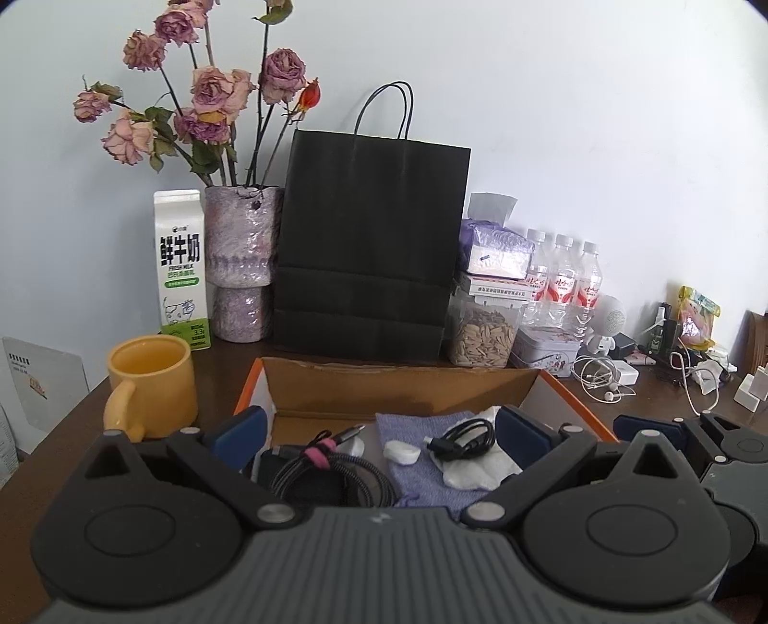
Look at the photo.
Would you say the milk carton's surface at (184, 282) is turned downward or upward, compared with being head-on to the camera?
Downward.
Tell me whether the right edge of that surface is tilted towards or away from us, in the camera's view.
Away from us.
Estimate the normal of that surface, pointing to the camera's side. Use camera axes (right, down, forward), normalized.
(0.64, 0.31, -0.71)
